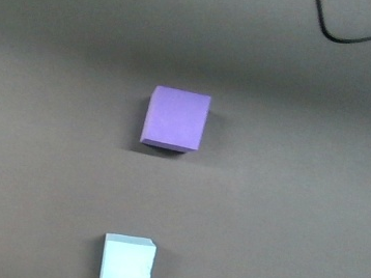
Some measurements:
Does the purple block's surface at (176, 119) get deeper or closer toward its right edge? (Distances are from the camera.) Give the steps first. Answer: Normal (right, down, forward): x=0.18, y=-0.06, z=-0.98
Result: Deeper
